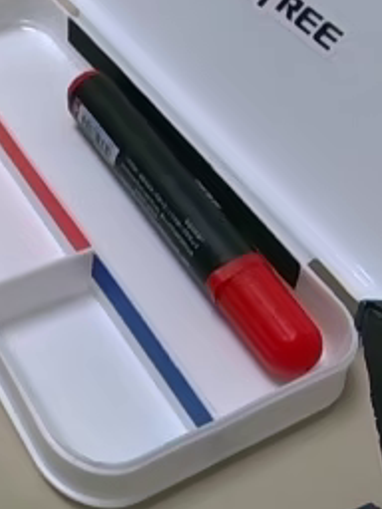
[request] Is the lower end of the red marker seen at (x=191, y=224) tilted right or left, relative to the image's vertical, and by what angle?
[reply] Right by 38°.
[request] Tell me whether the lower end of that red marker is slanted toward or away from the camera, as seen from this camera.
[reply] Toward the camera.
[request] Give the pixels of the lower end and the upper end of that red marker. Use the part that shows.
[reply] (x=305, y=373) and (x=77, y=78)
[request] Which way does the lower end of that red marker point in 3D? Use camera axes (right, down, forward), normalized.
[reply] (0.51, 0.69, -0.52)
